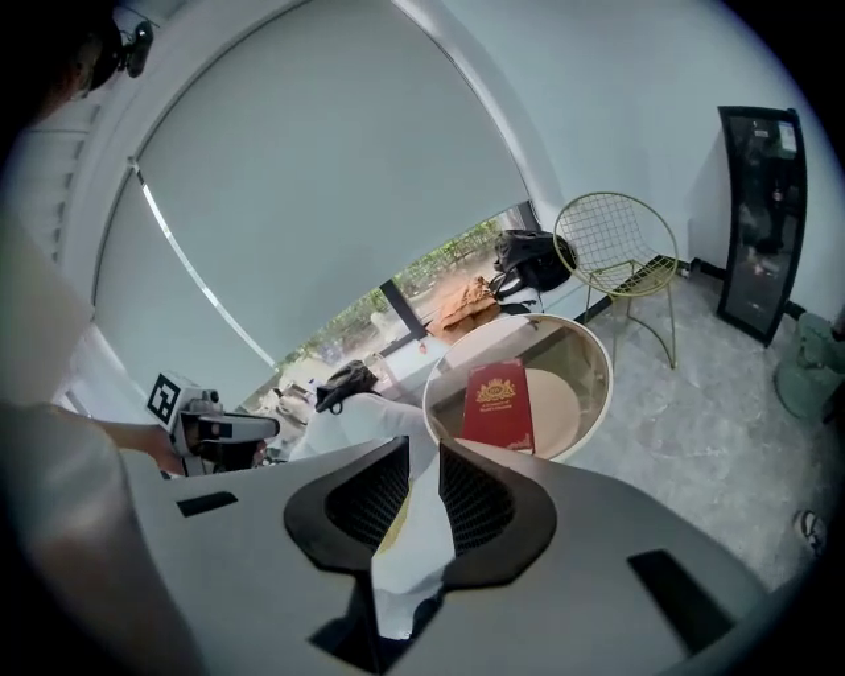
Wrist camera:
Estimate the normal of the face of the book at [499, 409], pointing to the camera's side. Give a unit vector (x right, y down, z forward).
[-0.52, -0.71, -0.47]
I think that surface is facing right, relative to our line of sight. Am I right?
No.
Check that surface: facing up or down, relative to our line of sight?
Up.
